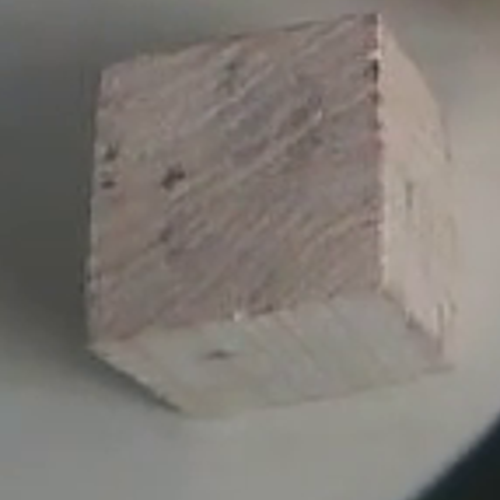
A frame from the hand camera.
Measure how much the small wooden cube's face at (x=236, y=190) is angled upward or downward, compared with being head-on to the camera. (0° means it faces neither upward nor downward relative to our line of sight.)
22 deg upward.
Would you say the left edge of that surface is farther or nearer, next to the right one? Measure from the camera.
Farther.
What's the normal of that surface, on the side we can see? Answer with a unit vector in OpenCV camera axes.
(-0.31, -0.33, -0.89)
